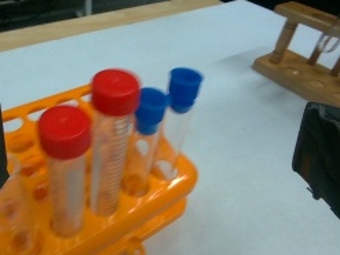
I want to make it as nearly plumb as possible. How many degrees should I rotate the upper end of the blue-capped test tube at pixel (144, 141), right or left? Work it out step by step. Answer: Ends: upper (155, 89); lower (132, 195)
Axis, lower to upper (right, down, forward): [0.21, -0.72, -0.67]
Up: [0.17, -0.73, -0.66]
Result: turn it left by 2 degrees
